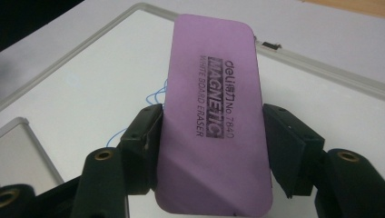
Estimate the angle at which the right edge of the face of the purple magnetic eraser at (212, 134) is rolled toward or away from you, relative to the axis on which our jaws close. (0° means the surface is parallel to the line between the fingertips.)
2° toward

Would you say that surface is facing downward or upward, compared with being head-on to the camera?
Up

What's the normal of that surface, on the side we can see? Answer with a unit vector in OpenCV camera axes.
x=-0.03, y=-0.35, z=-0.94

